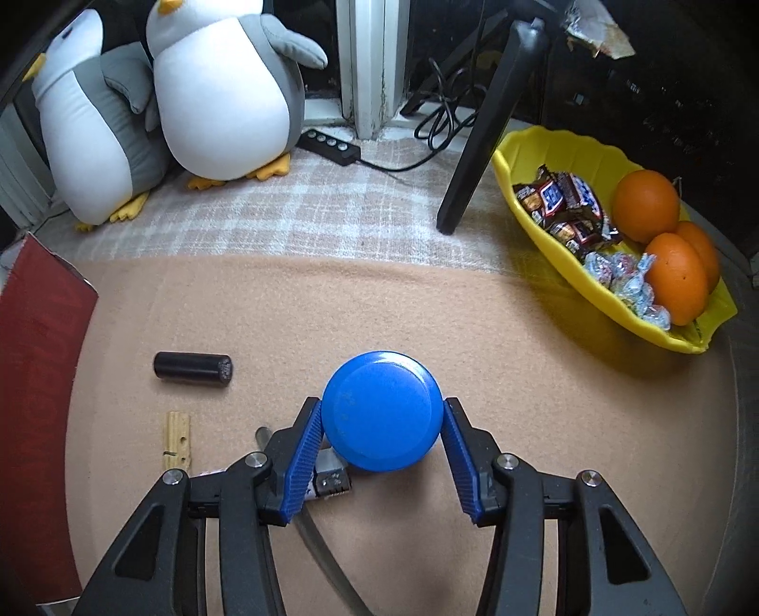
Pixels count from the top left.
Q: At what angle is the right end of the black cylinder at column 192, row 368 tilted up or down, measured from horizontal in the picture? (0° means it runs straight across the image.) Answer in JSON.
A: {"direction": "down", "degrees": 5}
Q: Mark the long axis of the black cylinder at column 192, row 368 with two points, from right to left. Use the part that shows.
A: column 232, row 371 and column 153, row 364
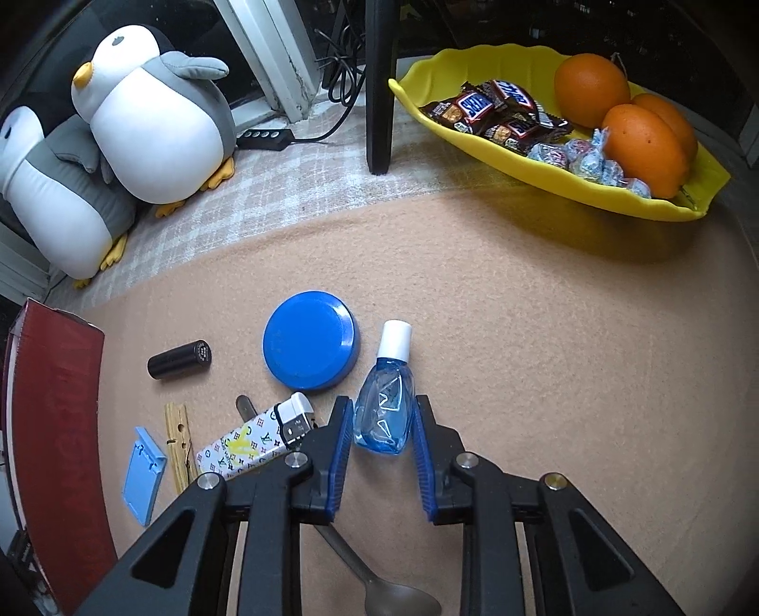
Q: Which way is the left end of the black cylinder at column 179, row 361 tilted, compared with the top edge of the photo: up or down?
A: down
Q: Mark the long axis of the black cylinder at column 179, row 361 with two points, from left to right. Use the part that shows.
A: column 147, row 371 and column 211, row 352
